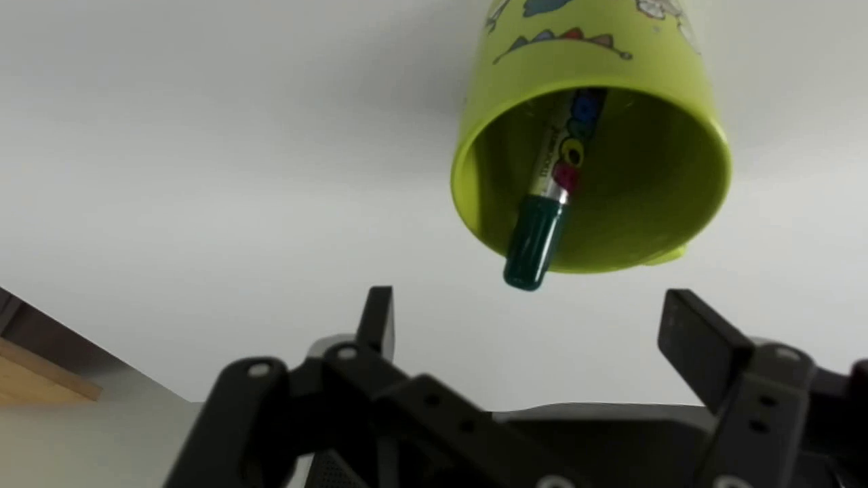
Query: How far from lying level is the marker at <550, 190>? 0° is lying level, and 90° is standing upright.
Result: 55 degrees.
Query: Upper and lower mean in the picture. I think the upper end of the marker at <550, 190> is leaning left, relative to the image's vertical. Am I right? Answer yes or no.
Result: No.
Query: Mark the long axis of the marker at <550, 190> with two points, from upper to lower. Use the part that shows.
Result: <583, 84> and <519, 288>
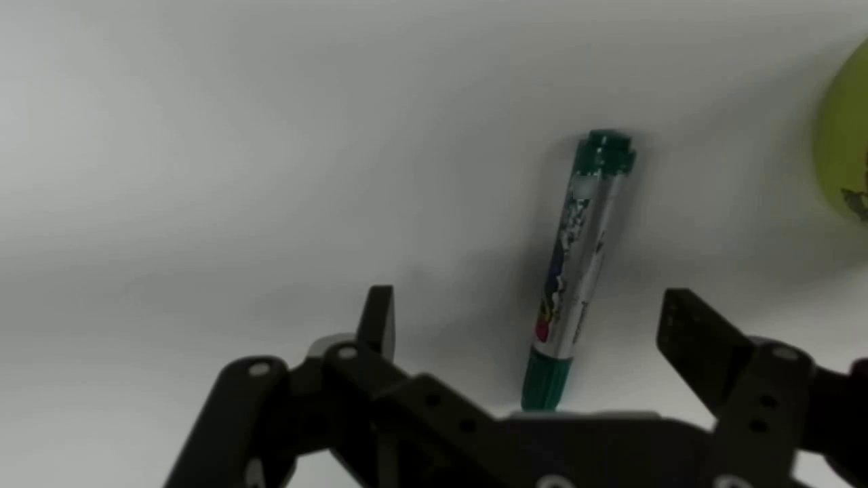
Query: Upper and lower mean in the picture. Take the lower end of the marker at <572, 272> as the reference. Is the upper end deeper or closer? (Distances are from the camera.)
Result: Closer.
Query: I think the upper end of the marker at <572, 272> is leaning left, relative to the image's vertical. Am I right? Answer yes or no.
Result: No.
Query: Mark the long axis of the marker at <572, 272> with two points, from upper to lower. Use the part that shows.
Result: <607, 129> and <537, 414>
